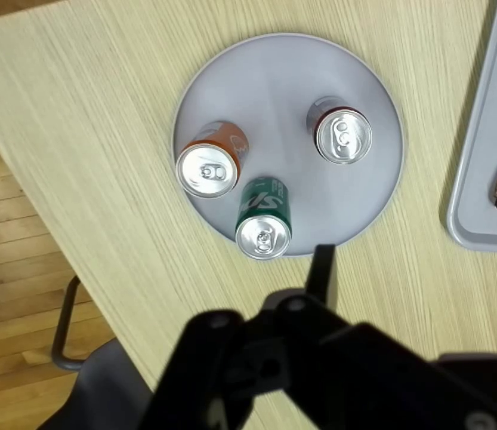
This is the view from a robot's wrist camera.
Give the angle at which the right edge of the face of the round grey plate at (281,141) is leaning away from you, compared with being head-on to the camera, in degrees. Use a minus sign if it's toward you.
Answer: 0
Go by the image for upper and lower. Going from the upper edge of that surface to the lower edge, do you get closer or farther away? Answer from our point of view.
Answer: farther away
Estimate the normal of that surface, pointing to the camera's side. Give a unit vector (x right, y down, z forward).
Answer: (-0.06, 0.39, -0.92)
